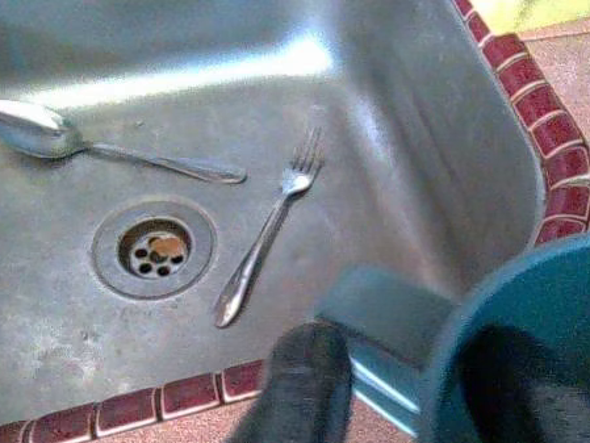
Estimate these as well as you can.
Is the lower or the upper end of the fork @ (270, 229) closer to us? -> The lower end.
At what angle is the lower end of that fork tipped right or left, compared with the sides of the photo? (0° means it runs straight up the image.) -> Left by 28°.
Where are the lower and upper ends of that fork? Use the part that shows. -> (218, 326) and (323, 130)
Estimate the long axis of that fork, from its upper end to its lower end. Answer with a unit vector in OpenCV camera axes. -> x=-0.42, y=0.79, z=-0.44
